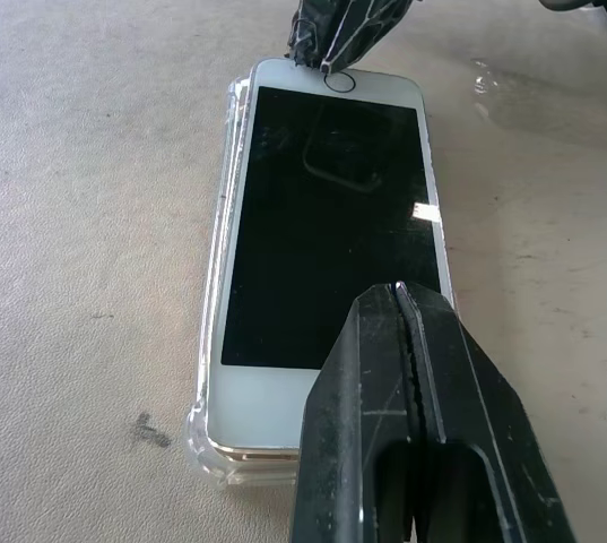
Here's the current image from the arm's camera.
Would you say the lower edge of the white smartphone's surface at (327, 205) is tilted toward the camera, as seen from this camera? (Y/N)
Y
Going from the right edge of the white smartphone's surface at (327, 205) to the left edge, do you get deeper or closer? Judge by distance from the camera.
closer
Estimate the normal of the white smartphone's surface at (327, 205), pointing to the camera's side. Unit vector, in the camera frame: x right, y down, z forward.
x=0.11, y=-0.48, z=-0.87
